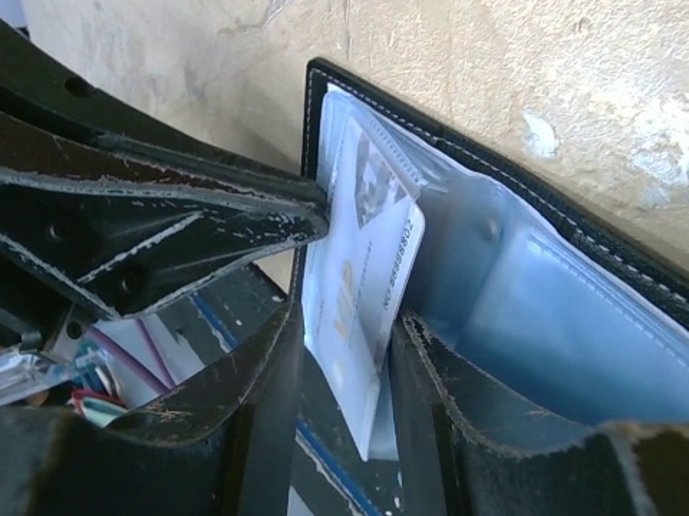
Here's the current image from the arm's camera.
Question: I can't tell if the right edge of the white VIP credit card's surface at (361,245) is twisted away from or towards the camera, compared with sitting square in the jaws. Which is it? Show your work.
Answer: Normal (right, down, forward): x=-0.92, y=0.07, z=-0.38
Line between the fingertips: x=1.00, y=0.00, z=-0.01
Result: towards

